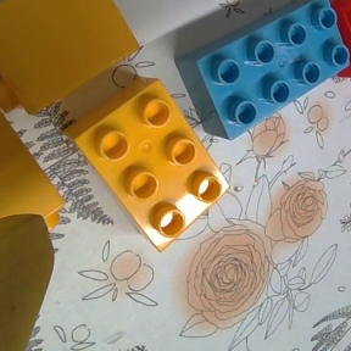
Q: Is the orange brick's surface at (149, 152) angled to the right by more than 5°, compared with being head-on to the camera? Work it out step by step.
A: Normal (right, down, forward): x=0.37, y=0.22, z=-0.90
Result: Yes
